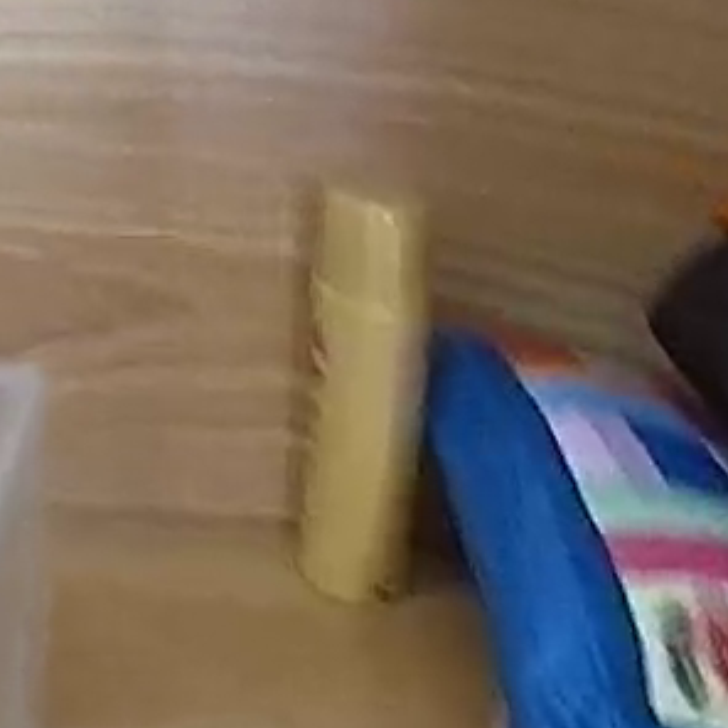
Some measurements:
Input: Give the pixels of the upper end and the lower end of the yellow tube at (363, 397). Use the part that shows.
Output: (368, 190) and (349, 605)
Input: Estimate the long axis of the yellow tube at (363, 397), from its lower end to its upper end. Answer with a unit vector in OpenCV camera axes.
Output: (0.08, -0.95, -0.29)
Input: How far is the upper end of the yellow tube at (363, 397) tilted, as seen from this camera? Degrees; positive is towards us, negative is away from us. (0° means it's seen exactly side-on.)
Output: 19
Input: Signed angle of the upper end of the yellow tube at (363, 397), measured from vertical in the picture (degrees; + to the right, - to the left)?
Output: 3
